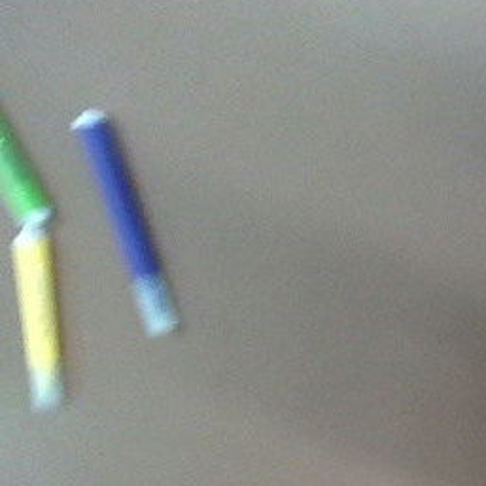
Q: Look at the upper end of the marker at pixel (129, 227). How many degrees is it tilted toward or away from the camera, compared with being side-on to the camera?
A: toward by 1 degree
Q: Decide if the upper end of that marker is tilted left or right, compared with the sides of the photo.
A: left
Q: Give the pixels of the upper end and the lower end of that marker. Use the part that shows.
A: (88, 110) and (165, 334)
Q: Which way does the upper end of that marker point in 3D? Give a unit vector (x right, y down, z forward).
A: (-0.22, -0.97, -0.06)
